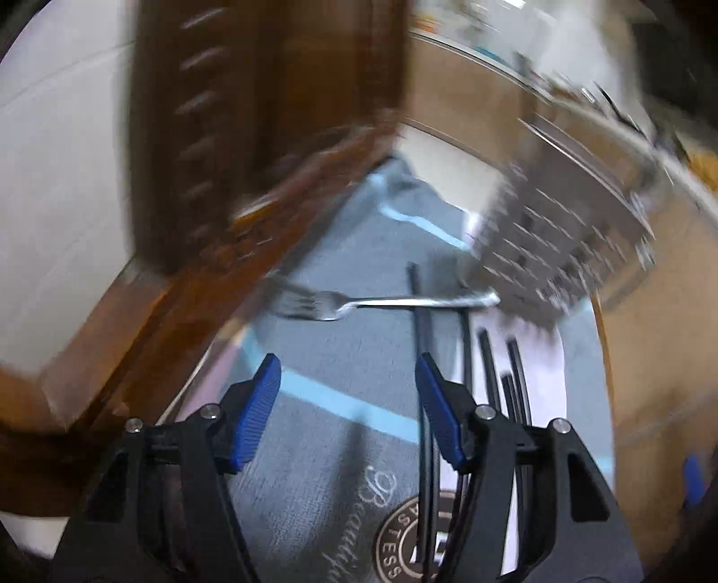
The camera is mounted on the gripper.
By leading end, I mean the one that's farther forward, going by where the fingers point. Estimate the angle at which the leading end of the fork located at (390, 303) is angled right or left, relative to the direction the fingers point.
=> Right by 75 deg
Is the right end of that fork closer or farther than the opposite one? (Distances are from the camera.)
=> Farther
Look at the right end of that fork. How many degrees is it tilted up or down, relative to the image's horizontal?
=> Up by 2 deg
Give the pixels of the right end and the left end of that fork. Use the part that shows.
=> (499, 299) and (280, 306)
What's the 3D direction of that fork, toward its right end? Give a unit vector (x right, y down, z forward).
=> x=0.95, y=-0.01, z=0.32
